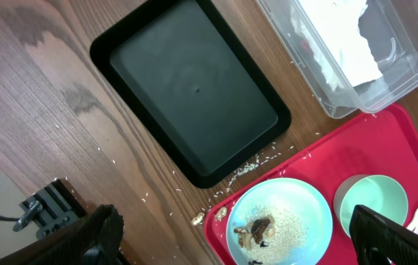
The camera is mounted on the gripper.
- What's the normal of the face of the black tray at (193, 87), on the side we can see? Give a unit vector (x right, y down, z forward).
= (-0.03, 0.09, -1.00)
